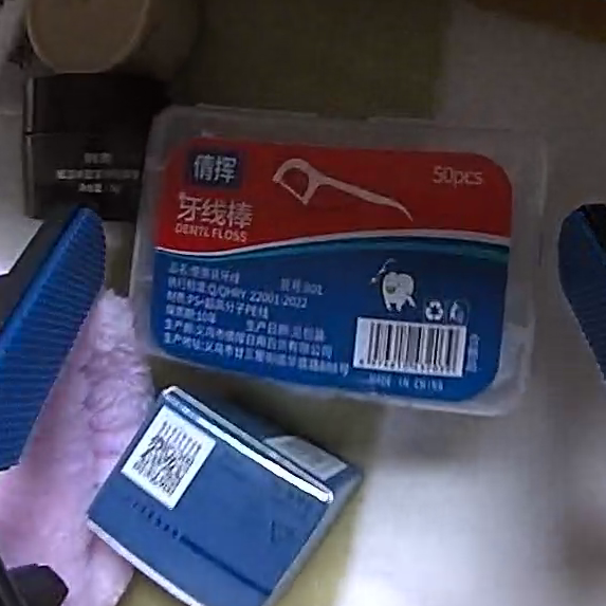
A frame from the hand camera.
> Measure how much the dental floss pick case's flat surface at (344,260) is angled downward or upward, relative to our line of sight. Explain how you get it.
Normal (right, down, forward): (-0.28, 0.08, -0.96)
Result: 1 degree down
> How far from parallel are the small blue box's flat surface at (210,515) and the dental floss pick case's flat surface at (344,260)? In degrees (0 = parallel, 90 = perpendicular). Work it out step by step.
Normal (right, down, forward): (-0.22, -0.14, -0.96)
Other normal: (-0.28, 0.08, -0.96)
Result: 13 degrees
